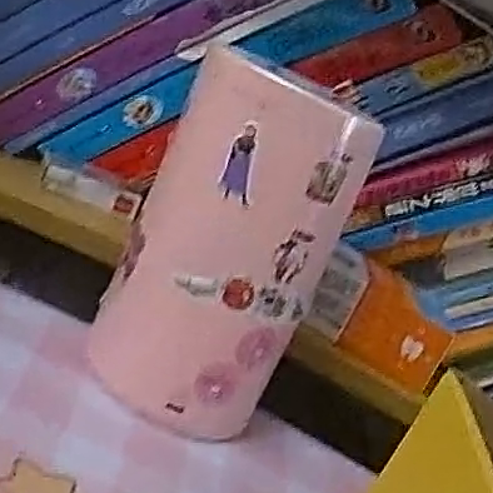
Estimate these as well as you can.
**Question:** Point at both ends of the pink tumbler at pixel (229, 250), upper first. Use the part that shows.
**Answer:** (299, 77) and (151, 422)

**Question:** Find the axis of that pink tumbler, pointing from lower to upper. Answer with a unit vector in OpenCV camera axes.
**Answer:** x=0.42, y=-0.88, z=-0.24

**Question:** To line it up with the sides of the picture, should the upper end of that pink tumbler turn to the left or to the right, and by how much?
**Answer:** turn it left by 23°

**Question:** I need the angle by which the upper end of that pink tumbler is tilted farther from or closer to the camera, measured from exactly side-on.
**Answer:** closer by 15°

